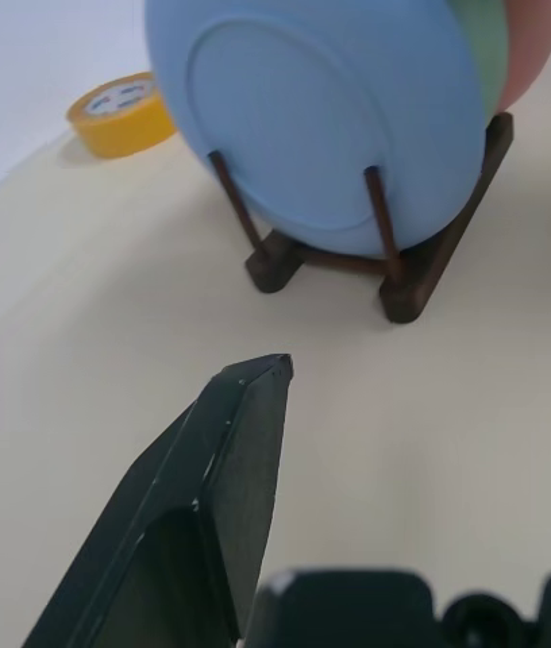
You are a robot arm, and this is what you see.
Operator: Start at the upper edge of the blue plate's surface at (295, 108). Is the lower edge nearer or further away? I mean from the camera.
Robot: further away
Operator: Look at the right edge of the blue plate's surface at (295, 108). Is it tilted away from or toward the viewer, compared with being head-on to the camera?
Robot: toward
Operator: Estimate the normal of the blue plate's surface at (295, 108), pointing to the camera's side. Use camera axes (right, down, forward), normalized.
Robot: (-0.49, 0.74, -0.46)
